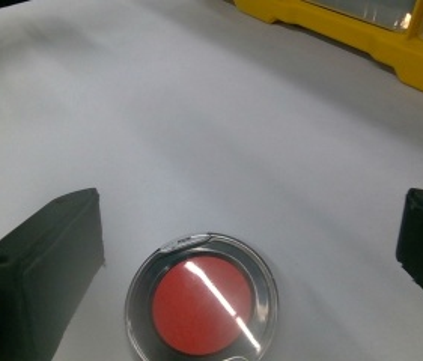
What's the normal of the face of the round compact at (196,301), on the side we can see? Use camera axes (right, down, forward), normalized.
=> [-0.11, -0.65, -0.75]
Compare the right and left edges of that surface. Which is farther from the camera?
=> Left.
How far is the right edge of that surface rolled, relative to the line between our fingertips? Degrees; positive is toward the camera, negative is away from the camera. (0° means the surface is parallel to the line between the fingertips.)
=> 6
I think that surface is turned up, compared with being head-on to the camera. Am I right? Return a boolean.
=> True
